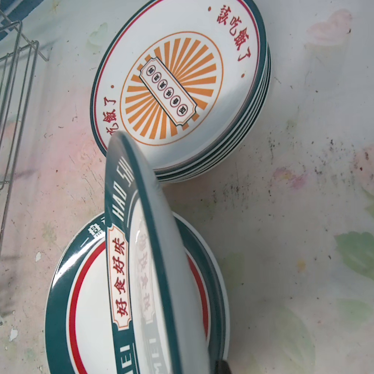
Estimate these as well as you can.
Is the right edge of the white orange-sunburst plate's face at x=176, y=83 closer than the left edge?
Yes.

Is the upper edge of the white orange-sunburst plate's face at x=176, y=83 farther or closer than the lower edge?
Farther.

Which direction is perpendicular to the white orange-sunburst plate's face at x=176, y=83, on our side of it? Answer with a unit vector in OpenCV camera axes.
(-0.43, -0.30, -0.85)

